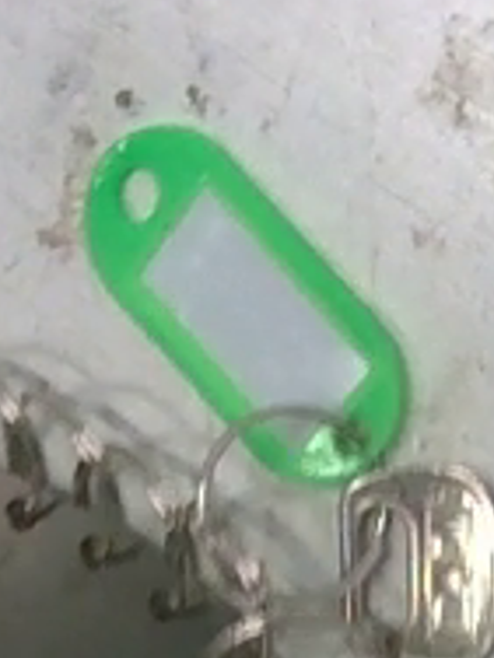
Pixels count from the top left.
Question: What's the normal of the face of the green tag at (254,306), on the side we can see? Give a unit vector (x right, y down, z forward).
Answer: [-0.46, 0.01, -0.89]

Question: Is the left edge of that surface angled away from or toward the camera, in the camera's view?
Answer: away from the camera

